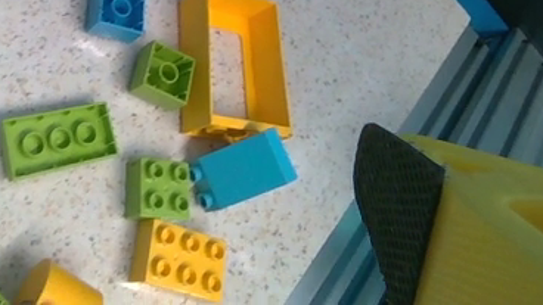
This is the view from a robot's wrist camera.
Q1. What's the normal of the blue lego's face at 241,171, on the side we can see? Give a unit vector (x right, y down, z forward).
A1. [-0.11, 0.13, -0.99]

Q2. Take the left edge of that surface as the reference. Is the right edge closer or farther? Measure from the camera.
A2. Closer.

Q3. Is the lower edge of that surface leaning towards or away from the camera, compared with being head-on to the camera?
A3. Away from the camera.

